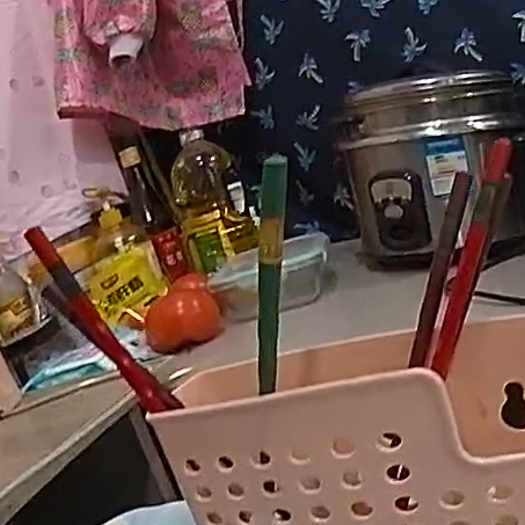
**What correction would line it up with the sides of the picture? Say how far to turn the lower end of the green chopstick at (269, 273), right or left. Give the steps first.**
Ends: lower (267, 394); upper (275, 154)
Result: Turn it right by 2 degrees.

